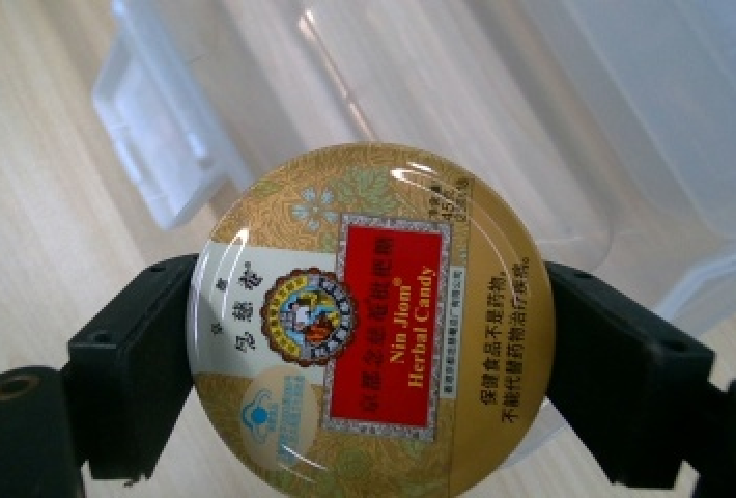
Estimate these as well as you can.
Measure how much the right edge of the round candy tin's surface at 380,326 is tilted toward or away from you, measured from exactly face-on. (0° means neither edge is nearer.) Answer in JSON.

{"direction": "away", "degrees": 5}

